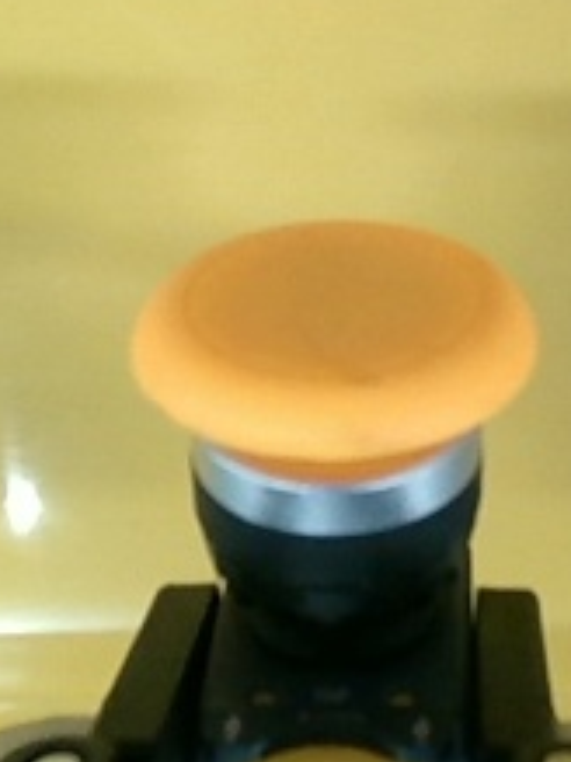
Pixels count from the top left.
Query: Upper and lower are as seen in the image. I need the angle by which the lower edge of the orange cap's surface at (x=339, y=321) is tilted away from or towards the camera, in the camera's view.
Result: 56° towards
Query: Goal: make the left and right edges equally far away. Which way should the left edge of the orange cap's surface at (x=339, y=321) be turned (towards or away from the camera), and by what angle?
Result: turn it 2° towards the camera
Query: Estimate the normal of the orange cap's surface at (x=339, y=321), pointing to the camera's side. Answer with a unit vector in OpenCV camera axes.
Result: x=-0.05, y=-0.80, z=-0.60
